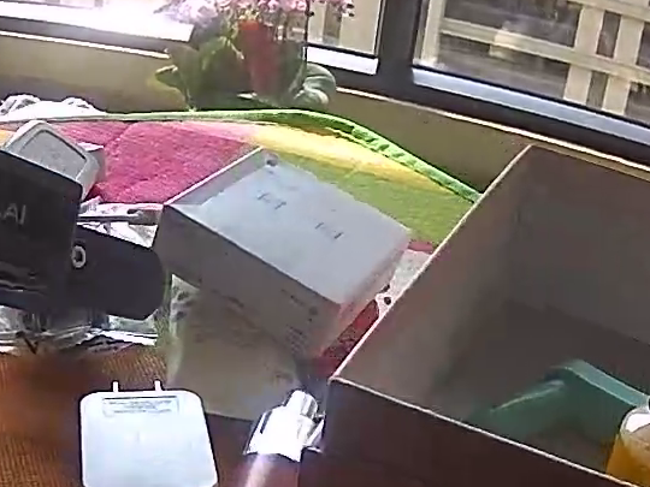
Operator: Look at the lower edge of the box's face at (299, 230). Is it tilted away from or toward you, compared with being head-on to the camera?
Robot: Toward me.
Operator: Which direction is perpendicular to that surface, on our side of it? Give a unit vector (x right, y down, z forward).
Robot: (0.30, -0.79, -0.53)
